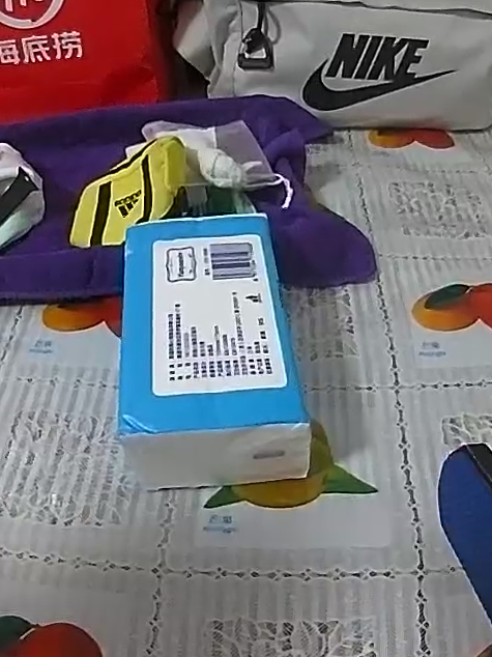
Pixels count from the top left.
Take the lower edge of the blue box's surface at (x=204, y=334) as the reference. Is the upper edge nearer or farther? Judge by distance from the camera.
farther
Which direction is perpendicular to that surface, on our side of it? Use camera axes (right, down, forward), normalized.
x=-0.01, y=-0.67, z=-0.75
